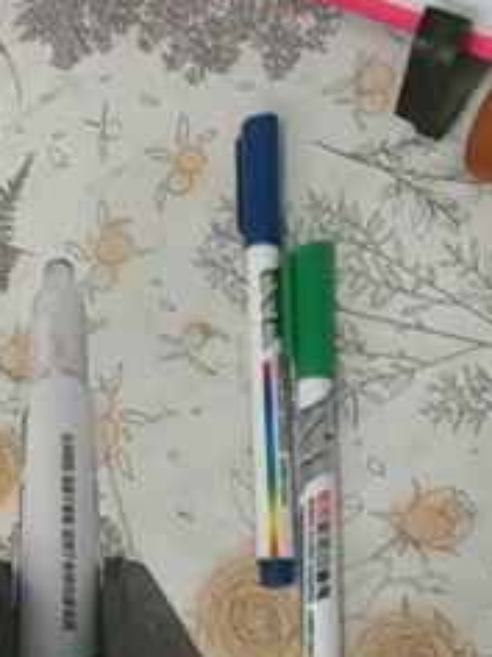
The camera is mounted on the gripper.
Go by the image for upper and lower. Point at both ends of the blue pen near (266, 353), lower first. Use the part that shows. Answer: (275, 586) and (256, 115)
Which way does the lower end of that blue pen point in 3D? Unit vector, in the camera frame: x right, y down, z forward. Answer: (0.04, 0.95, -0.32)
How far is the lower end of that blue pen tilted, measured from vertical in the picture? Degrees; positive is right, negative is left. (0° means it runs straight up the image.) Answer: 2
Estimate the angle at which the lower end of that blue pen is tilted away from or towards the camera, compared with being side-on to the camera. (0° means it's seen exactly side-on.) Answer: 18 degrees towards.
